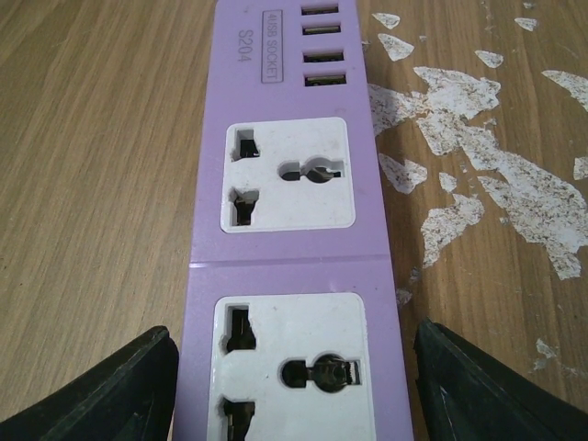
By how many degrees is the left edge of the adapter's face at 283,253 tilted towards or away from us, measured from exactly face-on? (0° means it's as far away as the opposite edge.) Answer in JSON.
{"direction": "away", "degrees": 6}
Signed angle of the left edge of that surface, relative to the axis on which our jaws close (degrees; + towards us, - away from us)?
-3
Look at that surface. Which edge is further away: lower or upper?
upper
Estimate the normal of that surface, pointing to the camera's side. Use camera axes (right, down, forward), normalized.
[-0.07, -0.40, -0.92]
